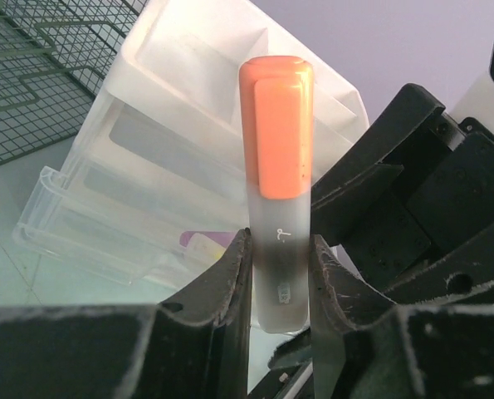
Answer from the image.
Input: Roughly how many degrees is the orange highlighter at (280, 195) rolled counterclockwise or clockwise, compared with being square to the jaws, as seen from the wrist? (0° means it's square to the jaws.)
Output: CCW by 1°
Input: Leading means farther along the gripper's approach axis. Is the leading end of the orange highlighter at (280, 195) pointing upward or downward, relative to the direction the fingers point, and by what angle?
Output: up by 67°
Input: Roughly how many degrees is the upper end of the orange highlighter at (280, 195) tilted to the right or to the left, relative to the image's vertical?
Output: left by 2°
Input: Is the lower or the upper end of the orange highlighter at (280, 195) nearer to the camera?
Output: upper
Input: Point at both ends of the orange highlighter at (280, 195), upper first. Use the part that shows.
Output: (276, 55) and (285, 332)
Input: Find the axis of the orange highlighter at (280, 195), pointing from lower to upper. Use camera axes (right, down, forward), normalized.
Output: (-0.07, -0.89, -0.45)
